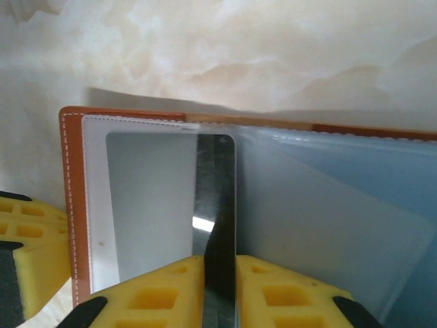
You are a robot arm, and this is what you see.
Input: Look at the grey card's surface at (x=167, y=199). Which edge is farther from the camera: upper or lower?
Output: Lower
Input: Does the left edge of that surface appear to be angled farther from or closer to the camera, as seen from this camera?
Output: Farther
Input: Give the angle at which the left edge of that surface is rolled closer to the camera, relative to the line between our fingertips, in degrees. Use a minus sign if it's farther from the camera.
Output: -27
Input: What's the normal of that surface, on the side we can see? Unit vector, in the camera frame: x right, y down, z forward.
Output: (-0.45, 0.16, -0.88)
